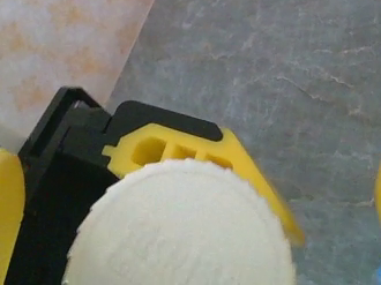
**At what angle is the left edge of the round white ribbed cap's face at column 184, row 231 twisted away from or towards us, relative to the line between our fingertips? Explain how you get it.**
Normal (right, down, forward): x=-0.07, y=-0.24, z=-0.97
Line between the fingertips: x=1.00, y=0.00, z=-0.02
Result: 3° away

